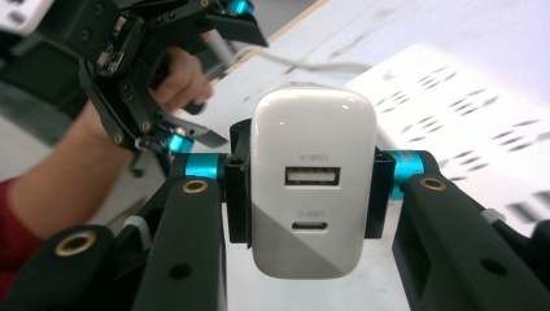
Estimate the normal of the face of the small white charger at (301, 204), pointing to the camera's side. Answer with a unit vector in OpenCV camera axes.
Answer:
x=-0.02, y=0.24, z=-0.97
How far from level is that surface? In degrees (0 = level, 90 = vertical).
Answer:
62 degrees
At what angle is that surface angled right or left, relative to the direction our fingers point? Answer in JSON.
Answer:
{"direction": "left", "degrees": 2}
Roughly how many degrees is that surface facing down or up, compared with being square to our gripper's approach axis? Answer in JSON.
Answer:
{"direction": "up", "degrees": 4}
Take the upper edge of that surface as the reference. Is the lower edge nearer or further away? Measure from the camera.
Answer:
Further away
